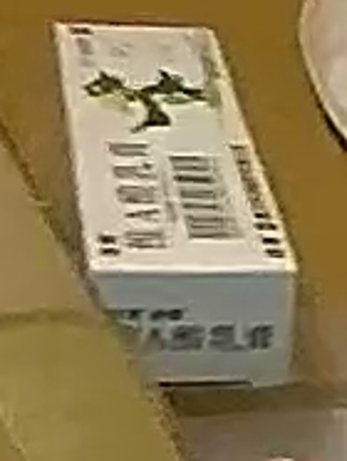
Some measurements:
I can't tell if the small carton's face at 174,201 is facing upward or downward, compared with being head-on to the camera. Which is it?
Up

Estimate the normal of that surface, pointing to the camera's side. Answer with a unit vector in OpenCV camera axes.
(0.06, -0.89, -0.45)

